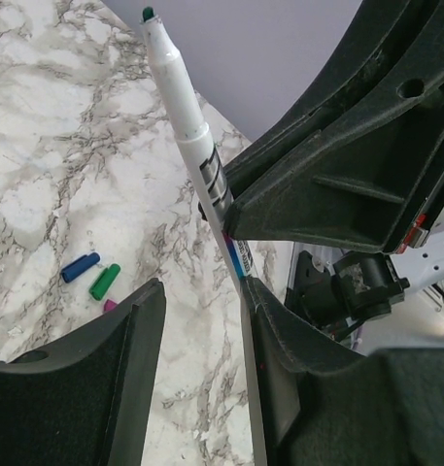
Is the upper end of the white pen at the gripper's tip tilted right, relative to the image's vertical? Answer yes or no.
No

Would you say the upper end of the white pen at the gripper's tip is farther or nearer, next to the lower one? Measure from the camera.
Nearer

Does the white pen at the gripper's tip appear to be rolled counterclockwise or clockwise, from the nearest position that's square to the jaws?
Counterclockwise

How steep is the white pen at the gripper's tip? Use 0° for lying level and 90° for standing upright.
36°

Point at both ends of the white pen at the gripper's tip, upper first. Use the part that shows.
(148, 7) and (245, 289)

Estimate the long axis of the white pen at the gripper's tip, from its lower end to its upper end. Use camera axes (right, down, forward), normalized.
[-0.24, -0.67, -0.70]

